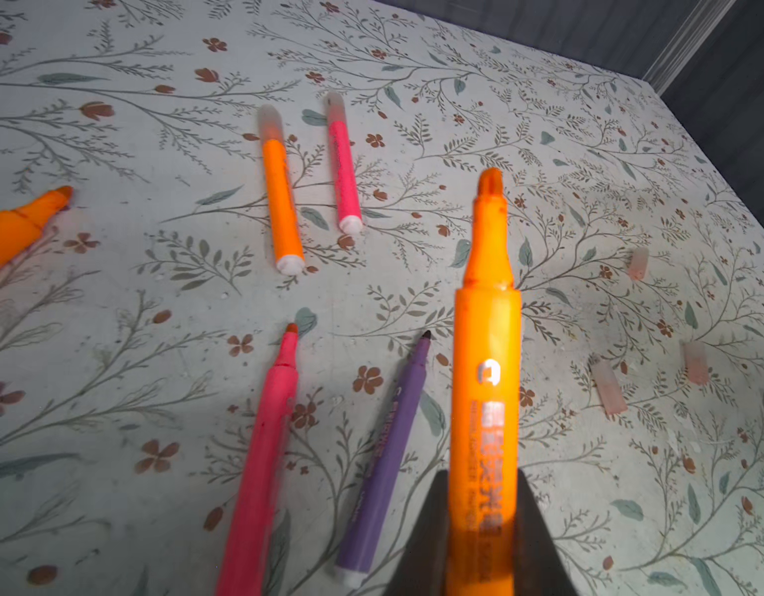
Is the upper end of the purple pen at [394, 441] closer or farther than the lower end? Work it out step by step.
Ends: upper [429, 331]; lower [347, 587]
Axis, lower to upper (right, down, forward): [0.36, -0.78, 0.51]
Result: farther
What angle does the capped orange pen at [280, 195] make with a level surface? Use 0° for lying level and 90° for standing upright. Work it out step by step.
Ends: upper [266, 105]; lower [292, 275]
Axis, lower to upper (right, down, forward): [-0.23, -0.85, 0.47]
Up: [0.15, -0.49, -0.86]
Result: 1°
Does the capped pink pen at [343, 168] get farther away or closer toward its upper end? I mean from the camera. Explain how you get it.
Ends: upper [334, 93]; lower [351, 235]
Axis, lower to upper (right, down, forward): [-0.13, -0.87, 0.48]
Result: farther away
